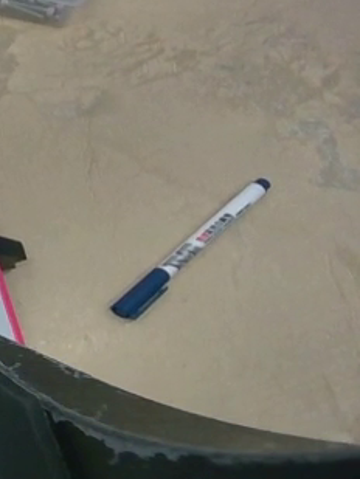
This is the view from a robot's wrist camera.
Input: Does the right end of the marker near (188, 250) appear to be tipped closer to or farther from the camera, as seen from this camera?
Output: Farther
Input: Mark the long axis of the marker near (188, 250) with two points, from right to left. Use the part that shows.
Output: (265, 179) and (119, 316)
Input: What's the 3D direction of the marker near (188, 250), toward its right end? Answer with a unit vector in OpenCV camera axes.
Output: [0.55, -0.61, 0.57]
